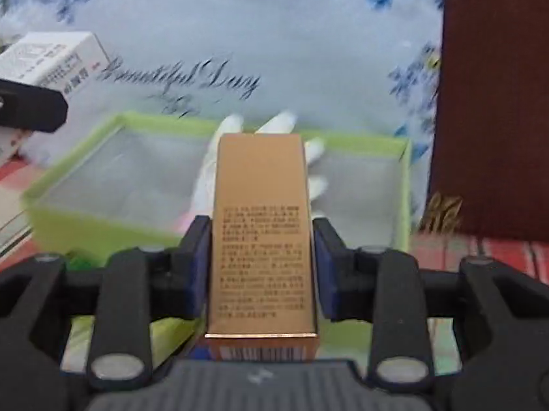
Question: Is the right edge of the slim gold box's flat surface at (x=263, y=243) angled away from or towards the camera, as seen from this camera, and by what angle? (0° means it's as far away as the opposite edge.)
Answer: Towards by 1°.

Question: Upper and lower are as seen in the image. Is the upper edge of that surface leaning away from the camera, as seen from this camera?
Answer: Yep.

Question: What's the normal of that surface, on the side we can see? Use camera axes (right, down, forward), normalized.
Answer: [0.01, -0.63, -0.77]

